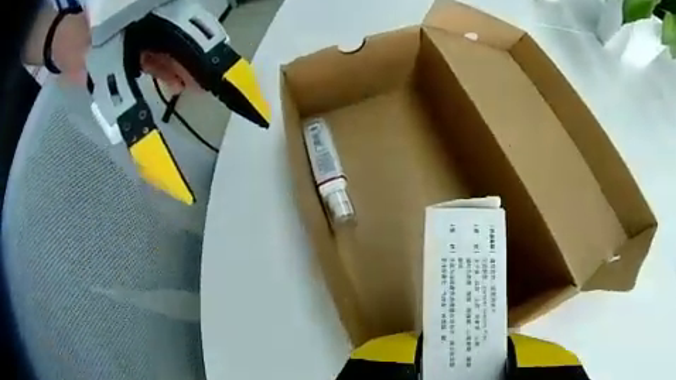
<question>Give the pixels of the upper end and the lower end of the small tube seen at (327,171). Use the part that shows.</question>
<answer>(313,118) and (344,223)</answer>
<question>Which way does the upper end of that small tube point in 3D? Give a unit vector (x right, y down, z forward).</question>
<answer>[-0.29, -0.86, 0.41]</answer>
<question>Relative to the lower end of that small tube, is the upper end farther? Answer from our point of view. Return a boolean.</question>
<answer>true</answer>
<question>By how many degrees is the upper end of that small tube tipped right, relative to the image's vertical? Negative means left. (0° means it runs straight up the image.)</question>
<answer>-16</answer>
